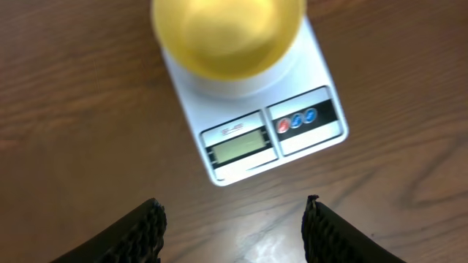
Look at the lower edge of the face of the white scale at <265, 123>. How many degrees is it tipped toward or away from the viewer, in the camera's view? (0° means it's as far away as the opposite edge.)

1° away

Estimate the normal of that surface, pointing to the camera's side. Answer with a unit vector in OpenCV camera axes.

[0.01, 0.05, -1.00]

